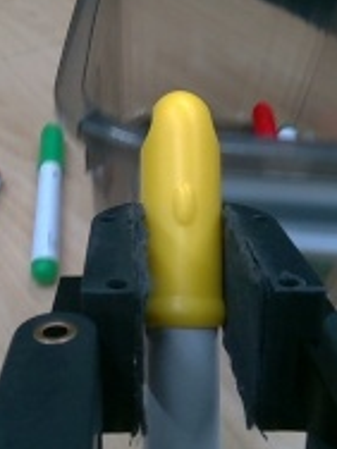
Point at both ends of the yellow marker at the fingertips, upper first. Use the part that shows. (181, 91) and (186, 328)
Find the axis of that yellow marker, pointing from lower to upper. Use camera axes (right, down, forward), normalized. x=-0.01, y=-0.96, z=0.29
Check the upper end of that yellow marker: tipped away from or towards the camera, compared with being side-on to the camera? Away
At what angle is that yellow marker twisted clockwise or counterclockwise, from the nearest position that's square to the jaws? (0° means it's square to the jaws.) 0 deg
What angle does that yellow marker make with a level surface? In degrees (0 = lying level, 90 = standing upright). 28 deg
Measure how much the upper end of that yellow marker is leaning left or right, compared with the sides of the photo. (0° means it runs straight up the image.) Left by 1 deg
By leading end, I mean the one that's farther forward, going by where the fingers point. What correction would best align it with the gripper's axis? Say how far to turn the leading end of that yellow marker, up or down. Turn it down by 54 deg
